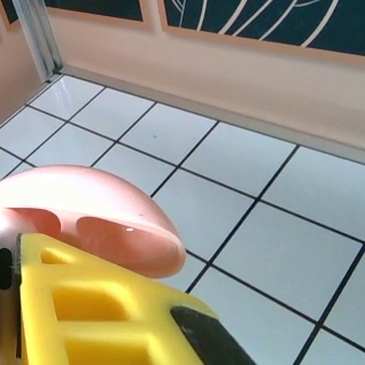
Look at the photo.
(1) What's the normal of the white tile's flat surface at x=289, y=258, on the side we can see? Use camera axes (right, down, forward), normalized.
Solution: x=-0.10, y=-0.67, z=-0.74
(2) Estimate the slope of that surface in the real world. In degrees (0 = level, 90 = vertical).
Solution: 0 degrees
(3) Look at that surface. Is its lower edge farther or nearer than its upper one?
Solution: Nearer
